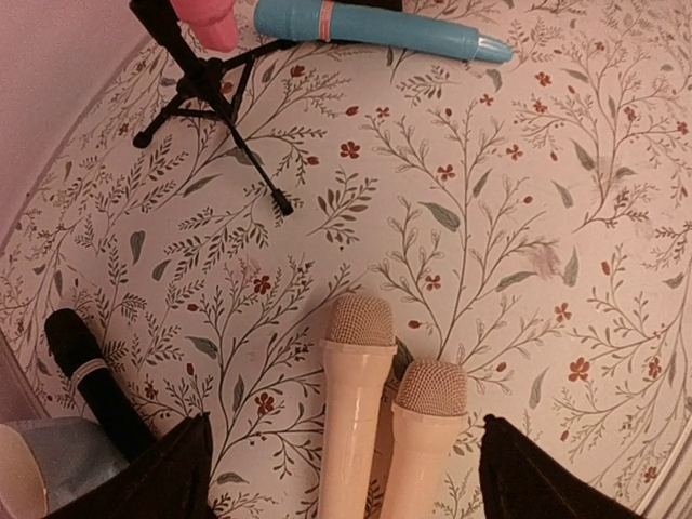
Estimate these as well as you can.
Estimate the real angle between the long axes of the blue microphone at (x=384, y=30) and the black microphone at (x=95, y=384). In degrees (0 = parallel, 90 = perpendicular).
42°.
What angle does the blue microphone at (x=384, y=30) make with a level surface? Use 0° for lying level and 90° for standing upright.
8°.
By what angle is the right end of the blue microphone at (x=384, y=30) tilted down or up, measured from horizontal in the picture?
Down by 7°.
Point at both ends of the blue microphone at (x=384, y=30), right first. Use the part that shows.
(x=512, y=53) and (x=254, y=24)
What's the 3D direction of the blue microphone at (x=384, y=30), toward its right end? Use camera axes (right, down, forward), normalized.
x=0.99, y=0.11, z=-0.01
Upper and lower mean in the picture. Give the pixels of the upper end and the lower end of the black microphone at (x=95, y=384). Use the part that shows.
(x=56, y=311) and (x=141, y=453)
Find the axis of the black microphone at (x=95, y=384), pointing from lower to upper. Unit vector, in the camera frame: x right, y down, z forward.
x=-0.67, y=-0.73, z=0.16
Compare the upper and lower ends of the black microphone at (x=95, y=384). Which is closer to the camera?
The lower end.
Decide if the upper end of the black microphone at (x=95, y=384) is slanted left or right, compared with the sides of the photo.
Left.
